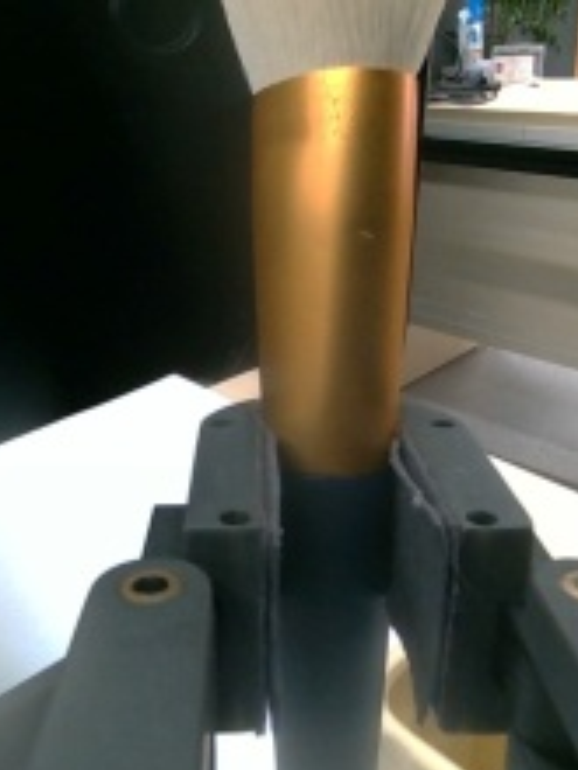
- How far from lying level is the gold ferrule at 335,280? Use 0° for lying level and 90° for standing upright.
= 78 degrees
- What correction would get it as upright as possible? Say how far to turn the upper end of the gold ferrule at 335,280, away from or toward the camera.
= turn it 11 degrees toward the camera
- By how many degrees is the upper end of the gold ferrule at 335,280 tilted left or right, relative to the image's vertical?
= 1 degree right
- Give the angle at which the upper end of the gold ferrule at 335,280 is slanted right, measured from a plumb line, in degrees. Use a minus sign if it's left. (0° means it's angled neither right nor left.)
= 3
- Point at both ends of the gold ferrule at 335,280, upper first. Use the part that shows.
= 338,68 and 333,474
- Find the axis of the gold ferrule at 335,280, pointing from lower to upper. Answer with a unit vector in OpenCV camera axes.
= (-0.01, -0.97, -0.25)
